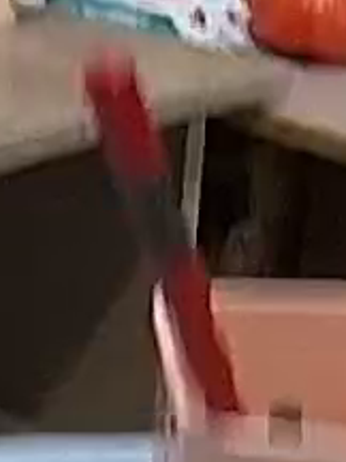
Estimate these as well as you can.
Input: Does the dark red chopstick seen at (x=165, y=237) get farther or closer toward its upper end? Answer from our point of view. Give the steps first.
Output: Ends: upper (x=100, y=57); lower (x=227, y=418)
Axis, lower to upper (right, down, forward): x=-0.26, y=-0.76, z=-0.60
Result: closer
